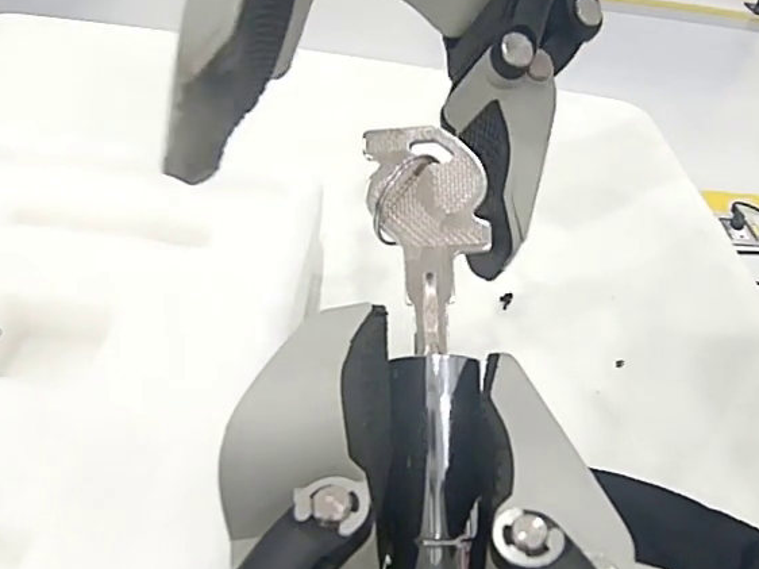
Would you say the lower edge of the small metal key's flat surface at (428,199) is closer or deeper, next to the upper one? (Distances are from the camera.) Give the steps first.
Normal (right, down, forward): [0.02, -0.19, -0.98]
Result: Closer
